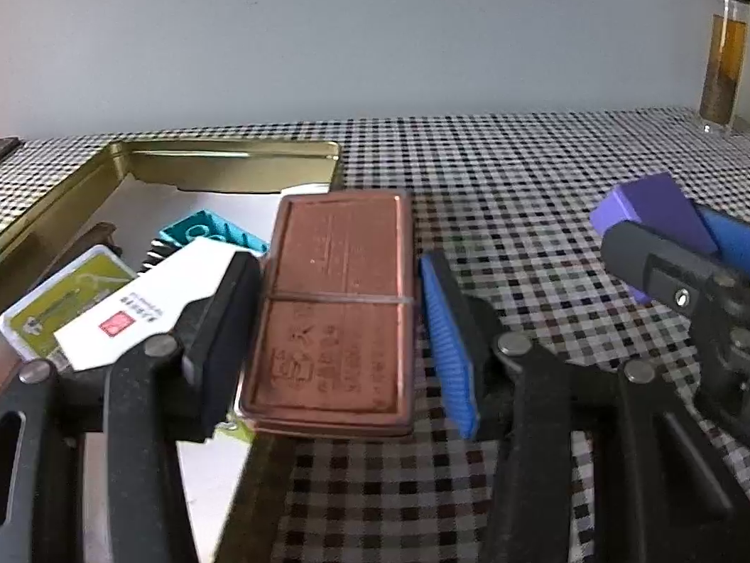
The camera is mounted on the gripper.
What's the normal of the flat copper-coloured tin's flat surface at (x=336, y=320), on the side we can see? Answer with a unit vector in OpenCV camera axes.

[-0.01, -0.51, -0.86]

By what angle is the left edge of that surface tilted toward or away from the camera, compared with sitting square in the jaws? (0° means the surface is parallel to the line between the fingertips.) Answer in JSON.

{"direction": "away", "degrees": 5}

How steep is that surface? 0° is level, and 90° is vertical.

17°

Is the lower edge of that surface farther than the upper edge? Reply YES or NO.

NO

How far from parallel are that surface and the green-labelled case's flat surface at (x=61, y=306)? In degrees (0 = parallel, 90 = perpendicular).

27°

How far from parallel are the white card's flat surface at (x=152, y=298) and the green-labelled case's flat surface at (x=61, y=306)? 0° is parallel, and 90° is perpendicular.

31°

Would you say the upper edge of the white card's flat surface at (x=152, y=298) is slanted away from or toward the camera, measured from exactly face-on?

away

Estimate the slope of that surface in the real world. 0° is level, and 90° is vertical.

7°

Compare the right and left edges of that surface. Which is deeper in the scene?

the left edge

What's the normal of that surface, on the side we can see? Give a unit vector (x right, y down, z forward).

[-0.10, -0.77, -0.63]

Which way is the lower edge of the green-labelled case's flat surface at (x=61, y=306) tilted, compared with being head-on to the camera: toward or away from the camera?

toward

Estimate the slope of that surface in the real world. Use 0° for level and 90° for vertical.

24°

